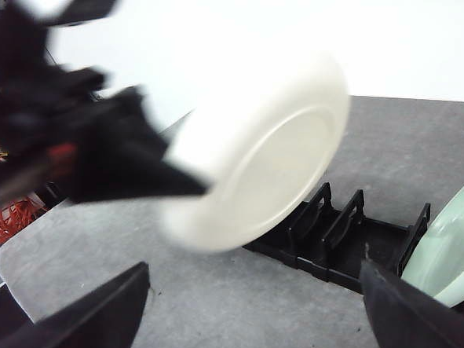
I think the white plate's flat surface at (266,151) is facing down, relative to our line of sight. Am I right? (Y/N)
Y

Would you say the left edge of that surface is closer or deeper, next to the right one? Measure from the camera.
closer

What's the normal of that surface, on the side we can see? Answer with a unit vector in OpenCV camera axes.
[0.64, 0.55, -0.54]

